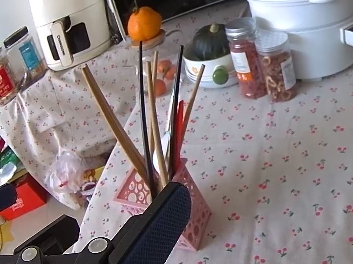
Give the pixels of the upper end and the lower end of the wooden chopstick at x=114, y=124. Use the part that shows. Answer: x=83, y=66 and x=149, y=179
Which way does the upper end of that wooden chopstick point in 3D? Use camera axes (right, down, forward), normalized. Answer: [-0.51, -0.82, -0.25]
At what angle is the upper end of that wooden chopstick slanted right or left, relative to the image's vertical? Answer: 30° left
